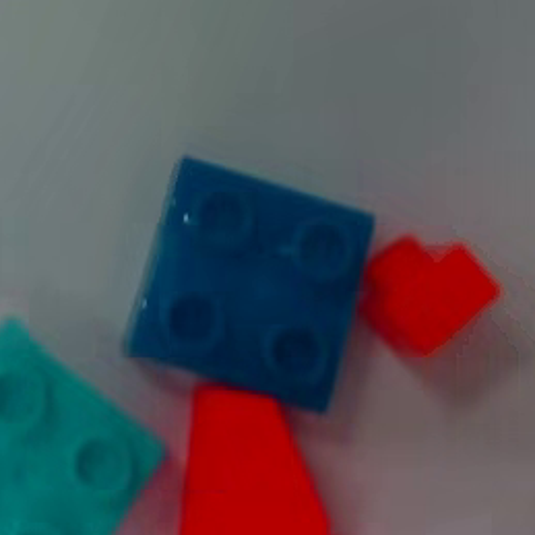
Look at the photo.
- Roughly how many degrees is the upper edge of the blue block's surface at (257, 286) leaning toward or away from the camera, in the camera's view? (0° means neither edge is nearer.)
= 1 degree away.
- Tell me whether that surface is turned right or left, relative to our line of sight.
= Right.
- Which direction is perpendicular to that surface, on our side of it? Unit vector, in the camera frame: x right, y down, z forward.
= (0.19, -0.03, -0.98)
